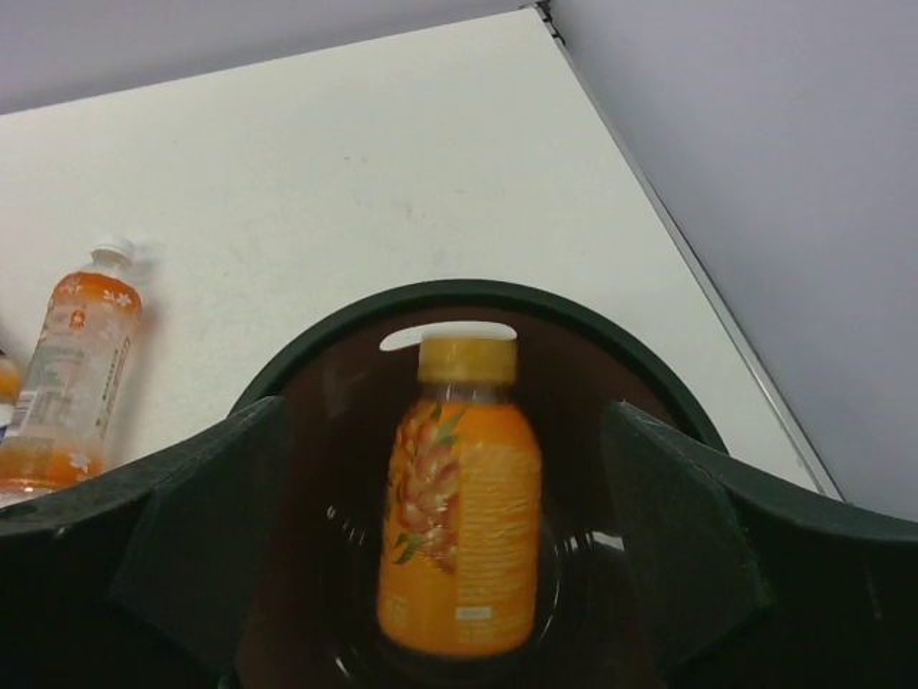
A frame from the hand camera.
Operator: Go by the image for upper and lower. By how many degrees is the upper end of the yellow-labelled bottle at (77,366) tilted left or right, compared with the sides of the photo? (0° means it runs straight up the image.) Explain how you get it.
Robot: Ends: upper (111,236); lower (42,504)
Result: right by 14 deg
